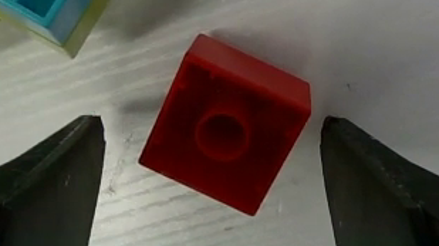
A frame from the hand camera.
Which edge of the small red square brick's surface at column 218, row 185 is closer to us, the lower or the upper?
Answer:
Upper
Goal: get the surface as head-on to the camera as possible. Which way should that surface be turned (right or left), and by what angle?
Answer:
Turn it 10 degrees right
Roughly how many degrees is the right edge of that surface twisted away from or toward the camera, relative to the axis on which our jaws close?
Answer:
8 degrees toward
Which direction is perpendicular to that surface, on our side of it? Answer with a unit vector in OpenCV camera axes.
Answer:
(-0.15, 0.32, -0.94)
